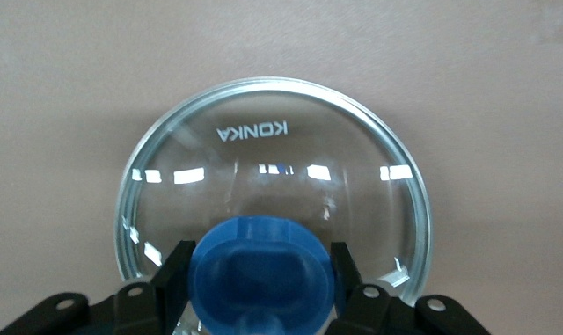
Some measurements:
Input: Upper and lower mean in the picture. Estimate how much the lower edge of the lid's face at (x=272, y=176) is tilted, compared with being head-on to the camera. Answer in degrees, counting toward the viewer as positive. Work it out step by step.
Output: Normal (right, down, forward): [-0.01, 0.24, -0.97]
Result: -15
